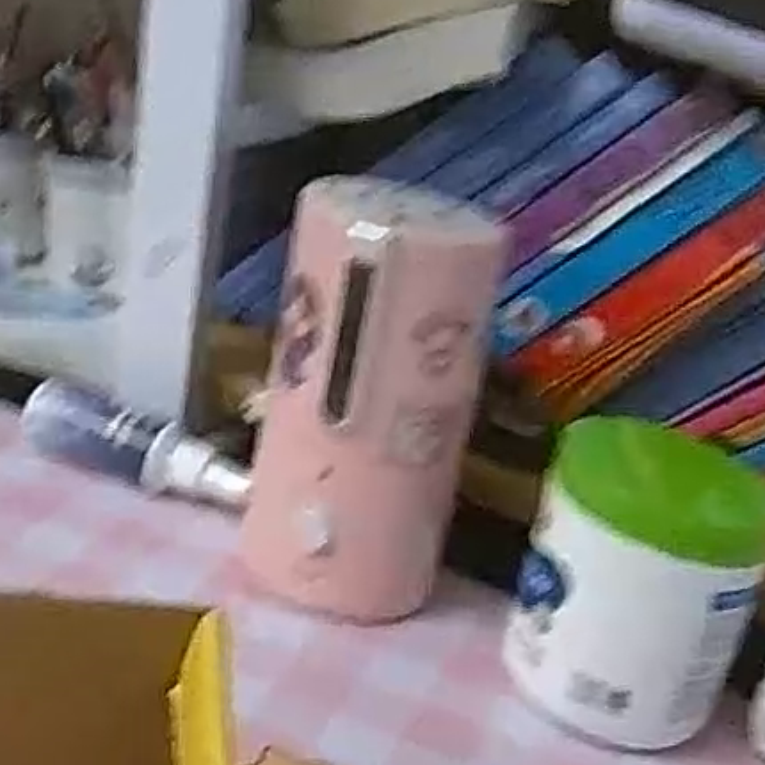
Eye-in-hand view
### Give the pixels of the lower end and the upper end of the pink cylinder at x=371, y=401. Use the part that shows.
x=325, y=615 and x=410, y=187

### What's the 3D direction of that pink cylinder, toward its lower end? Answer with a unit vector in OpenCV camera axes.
x=-0.20, y=0.92, z=0.34

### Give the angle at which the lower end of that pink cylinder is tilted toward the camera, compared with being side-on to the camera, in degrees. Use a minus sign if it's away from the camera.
-21

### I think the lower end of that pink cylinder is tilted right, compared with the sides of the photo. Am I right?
No.

